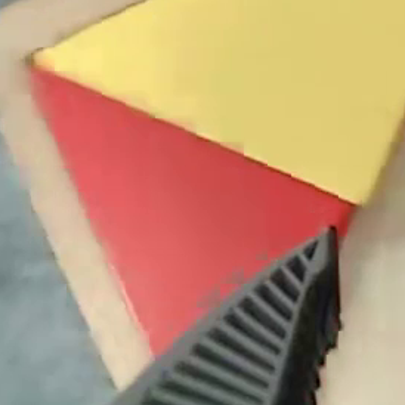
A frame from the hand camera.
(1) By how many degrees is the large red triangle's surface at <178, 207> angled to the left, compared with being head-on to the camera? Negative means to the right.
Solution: 26
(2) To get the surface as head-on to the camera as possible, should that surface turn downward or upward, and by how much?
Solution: turn it 14° up
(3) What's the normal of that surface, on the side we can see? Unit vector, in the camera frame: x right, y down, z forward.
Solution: (-0.39, 0.21, -0.89)
